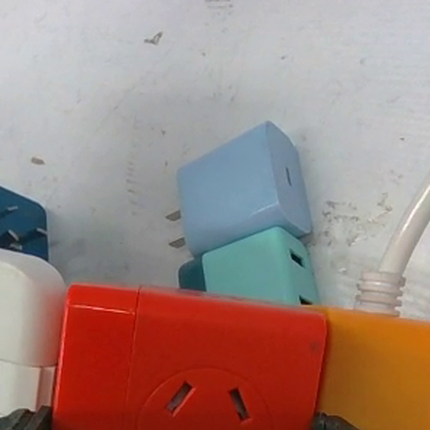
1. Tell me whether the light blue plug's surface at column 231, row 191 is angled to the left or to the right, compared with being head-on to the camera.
left
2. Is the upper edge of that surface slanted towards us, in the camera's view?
no
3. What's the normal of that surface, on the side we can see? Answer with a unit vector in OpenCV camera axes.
(-0.56, -0.35, -0.75)
